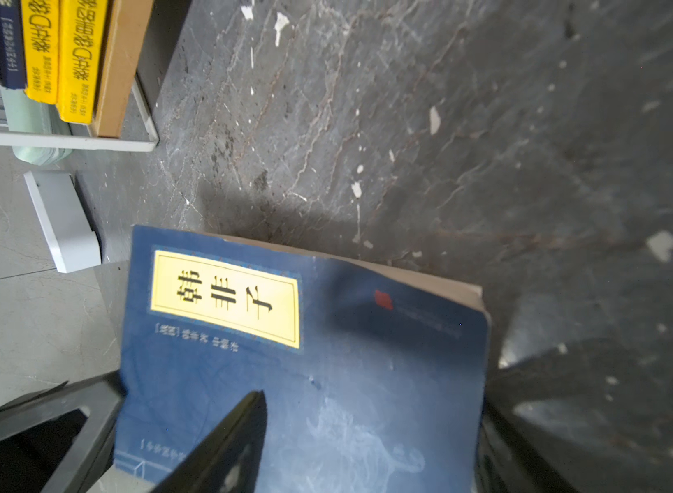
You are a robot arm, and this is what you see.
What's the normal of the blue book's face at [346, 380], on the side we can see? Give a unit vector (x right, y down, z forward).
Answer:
[-0.56, 0.12, -0.82]
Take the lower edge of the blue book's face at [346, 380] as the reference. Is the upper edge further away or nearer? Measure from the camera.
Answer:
nearer
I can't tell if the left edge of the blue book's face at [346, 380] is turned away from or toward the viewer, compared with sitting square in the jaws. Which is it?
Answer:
away
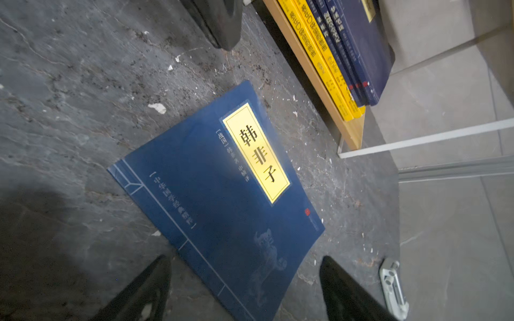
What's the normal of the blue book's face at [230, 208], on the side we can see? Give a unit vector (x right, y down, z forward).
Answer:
[0.62, -0.08, -0.78]
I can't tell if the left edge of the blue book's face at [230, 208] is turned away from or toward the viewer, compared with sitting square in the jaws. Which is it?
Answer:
toward
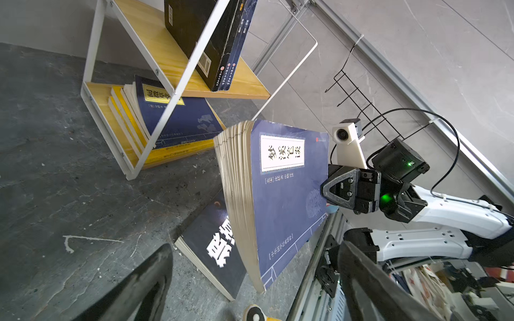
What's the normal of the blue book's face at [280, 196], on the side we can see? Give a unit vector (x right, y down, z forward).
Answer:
[0.75, 0.06, -0.66]
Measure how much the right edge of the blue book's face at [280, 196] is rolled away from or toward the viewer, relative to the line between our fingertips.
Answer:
48 deg away
